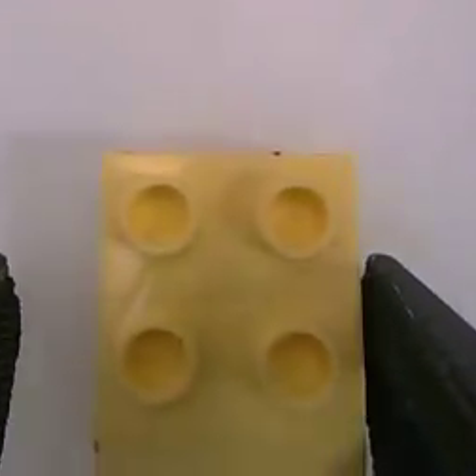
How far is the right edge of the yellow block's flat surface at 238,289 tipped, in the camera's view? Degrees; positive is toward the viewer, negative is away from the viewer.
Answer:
-2
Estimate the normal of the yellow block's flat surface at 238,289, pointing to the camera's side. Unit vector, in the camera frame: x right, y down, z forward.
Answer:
[0.04, 0.03, -1.00]
